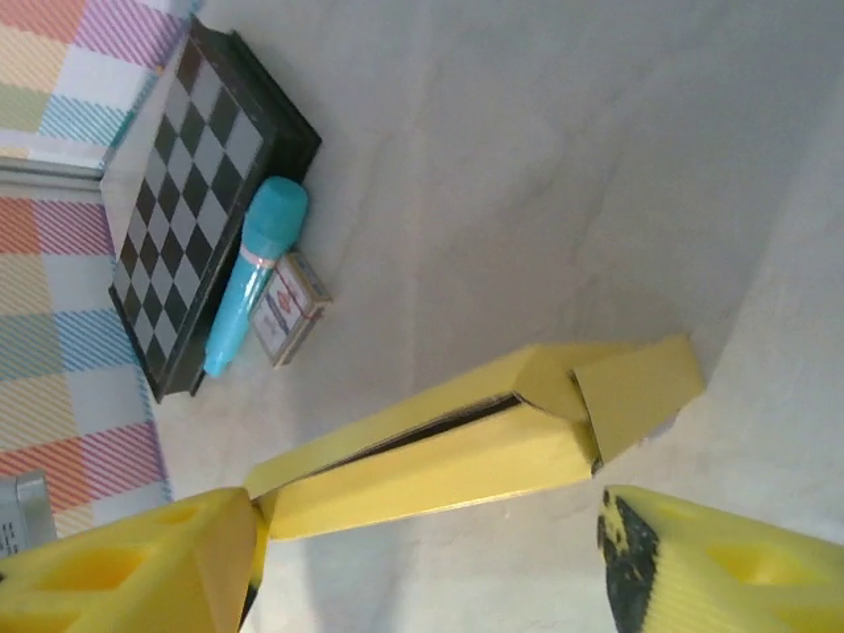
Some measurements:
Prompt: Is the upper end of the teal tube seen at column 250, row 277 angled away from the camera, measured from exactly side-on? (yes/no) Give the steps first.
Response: Ends: upper column 290, row 179; lower column 210, row 376
Axis, lower to upper (right, down, forward): x=0.48, y=-0.68, z=-0.56
Result: No.

